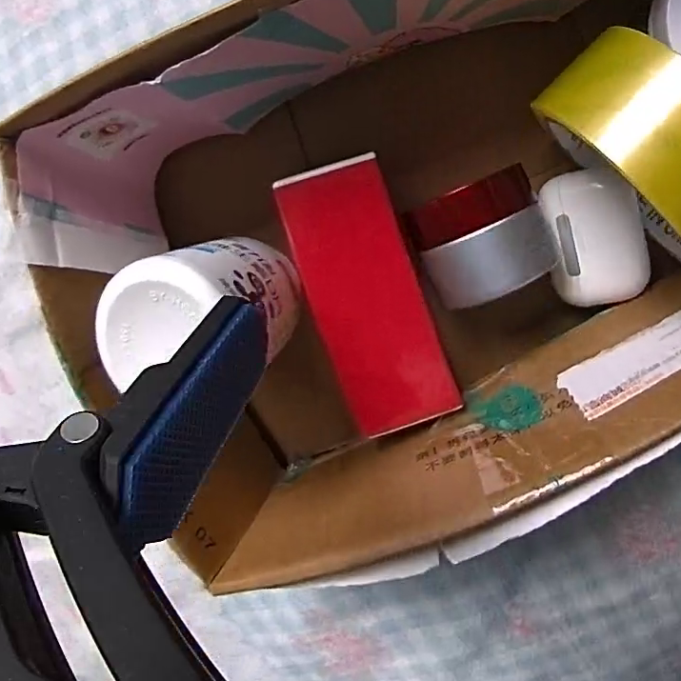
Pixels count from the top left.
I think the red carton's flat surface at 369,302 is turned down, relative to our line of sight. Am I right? Yes.
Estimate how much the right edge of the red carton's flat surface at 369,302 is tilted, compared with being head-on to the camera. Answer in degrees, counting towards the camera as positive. 2
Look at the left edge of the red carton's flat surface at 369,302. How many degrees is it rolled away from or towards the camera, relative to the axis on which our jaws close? 12° towards.
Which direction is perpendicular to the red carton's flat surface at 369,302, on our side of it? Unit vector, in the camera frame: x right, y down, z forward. x=-0.08, y=0.22, z=-0.97
